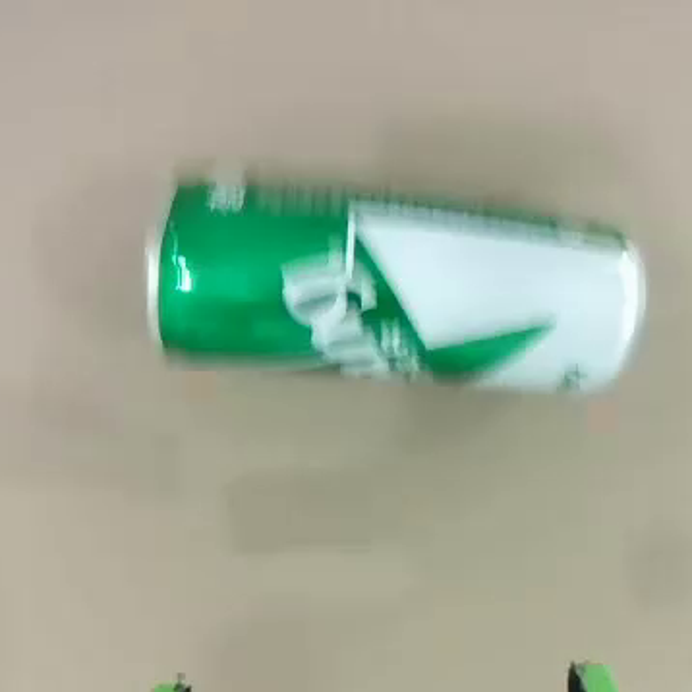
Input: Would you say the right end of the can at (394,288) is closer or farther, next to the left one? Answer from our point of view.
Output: Farther.
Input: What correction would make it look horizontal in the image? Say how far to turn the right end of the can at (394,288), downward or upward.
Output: Turn it 6 degrees up.
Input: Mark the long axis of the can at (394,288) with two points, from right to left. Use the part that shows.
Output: (641,321) and (145,271)
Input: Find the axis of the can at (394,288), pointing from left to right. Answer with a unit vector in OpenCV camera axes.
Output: [0.99, 0.08, 0.09]
